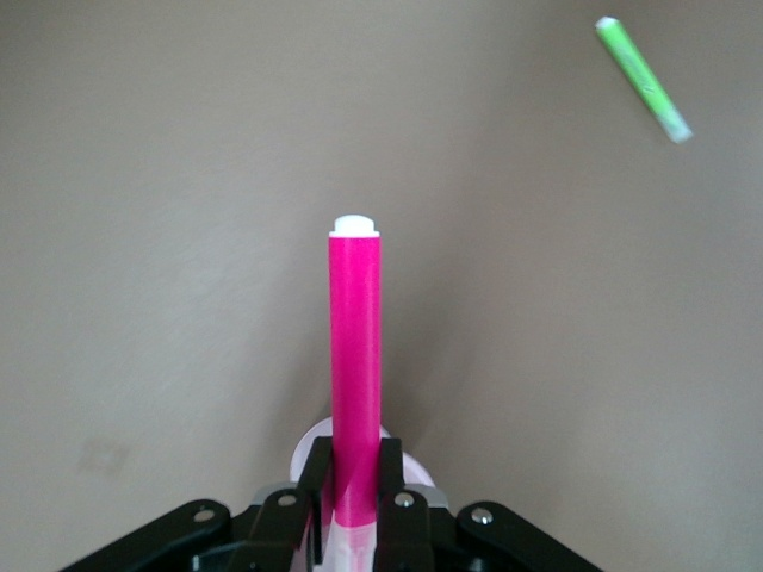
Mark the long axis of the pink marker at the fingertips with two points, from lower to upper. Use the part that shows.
(358, 527) and (353, 215)

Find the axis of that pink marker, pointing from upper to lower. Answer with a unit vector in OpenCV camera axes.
x=0.00, y=0.98, z=0.18

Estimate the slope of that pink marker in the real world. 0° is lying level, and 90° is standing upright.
13 deg

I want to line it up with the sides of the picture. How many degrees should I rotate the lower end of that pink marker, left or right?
Turn it 1 deg left

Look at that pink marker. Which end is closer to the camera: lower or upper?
Upper

